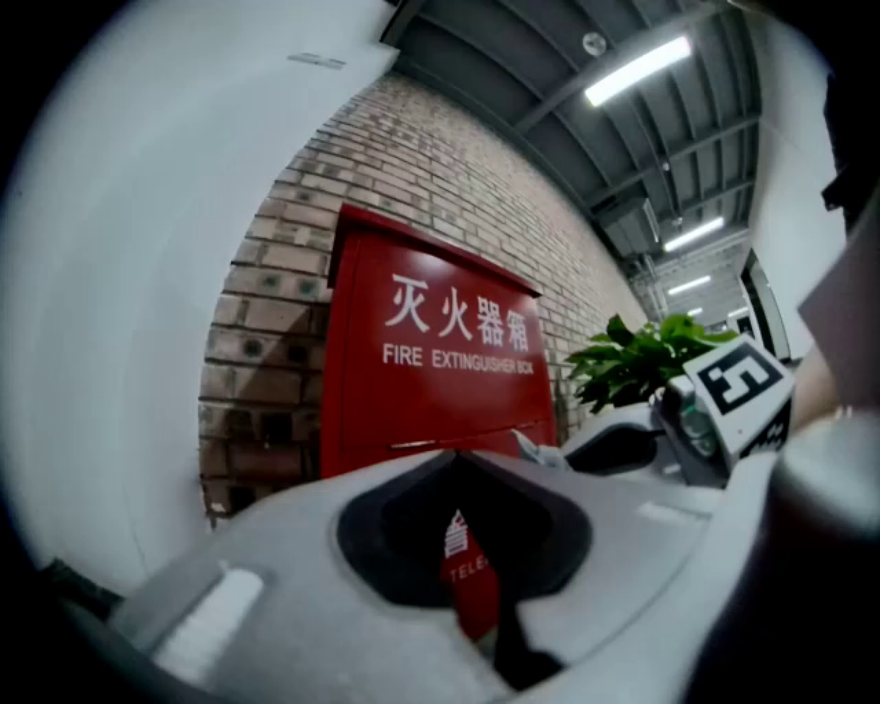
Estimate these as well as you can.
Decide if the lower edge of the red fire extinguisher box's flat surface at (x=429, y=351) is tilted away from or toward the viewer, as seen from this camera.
toward
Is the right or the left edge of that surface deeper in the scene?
right
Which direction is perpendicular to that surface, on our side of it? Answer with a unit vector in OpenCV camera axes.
(0.52, -0.22, -0.83)
